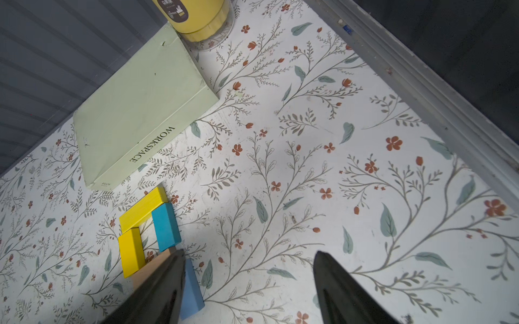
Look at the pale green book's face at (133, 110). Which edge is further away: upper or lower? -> the upper edge
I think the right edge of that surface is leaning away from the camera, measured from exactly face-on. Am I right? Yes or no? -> no
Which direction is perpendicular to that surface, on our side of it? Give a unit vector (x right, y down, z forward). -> [-0.28, -0.21, -0.94]
